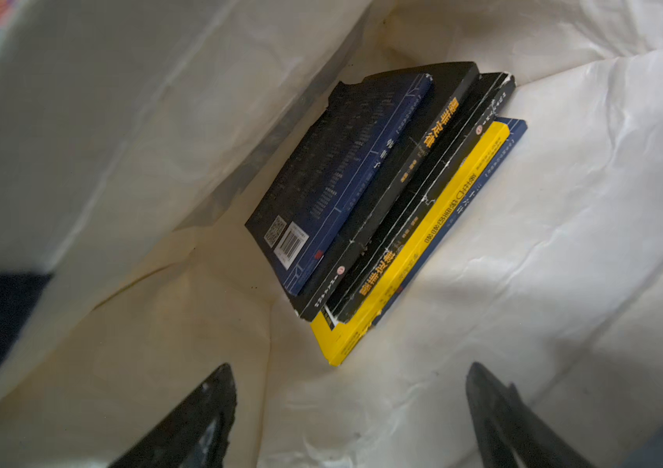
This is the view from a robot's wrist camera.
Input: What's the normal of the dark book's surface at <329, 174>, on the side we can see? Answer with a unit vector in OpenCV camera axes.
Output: (-0.63, -0.40, -0.67)
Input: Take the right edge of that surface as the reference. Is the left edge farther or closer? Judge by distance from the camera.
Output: farther
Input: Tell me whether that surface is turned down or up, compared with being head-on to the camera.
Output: up
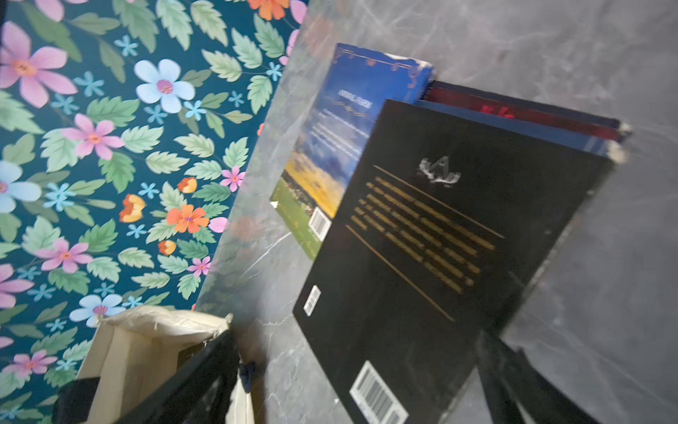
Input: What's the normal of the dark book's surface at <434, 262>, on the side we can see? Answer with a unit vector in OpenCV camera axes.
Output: (-0.69, -0.19, -0.70)
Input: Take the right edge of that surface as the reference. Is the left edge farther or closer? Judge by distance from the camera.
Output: farther
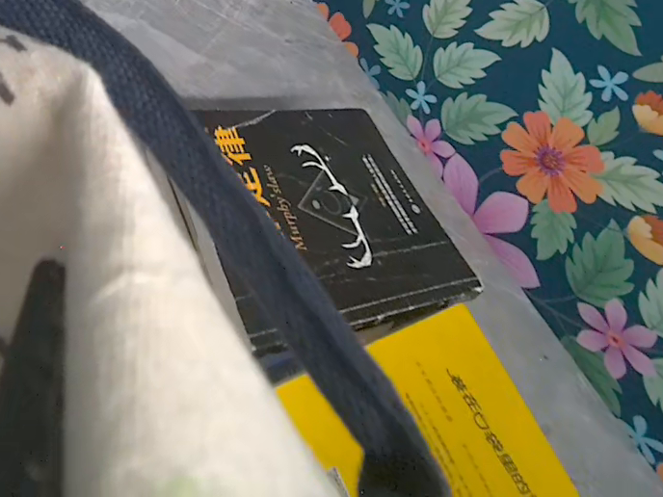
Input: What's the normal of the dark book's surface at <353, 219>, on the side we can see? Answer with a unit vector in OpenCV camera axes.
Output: (0.51, -0.41, -0.76)
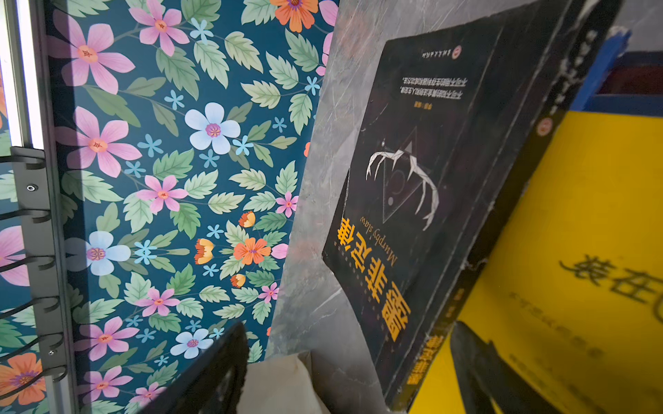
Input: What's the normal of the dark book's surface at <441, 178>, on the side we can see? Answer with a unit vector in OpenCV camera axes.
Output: (-0.92, -0.08, -0.39)
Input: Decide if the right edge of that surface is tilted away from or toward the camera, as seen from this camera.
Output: toward
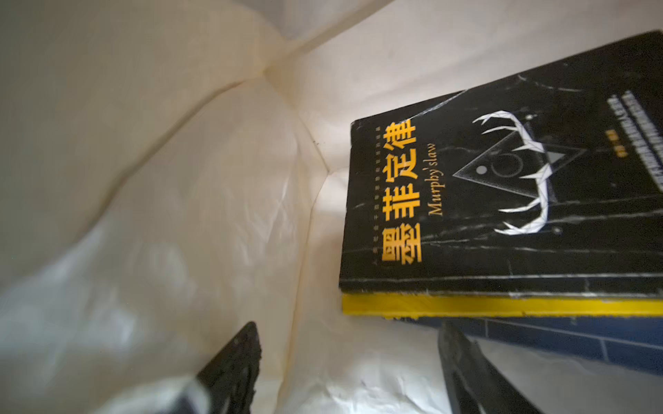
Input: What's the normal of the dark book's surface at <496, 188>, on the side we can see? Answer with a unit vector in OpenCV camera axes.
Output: (-0.50, -0.39, -0.77)
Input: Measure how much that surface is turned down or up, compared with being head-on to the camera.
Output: up by 27°
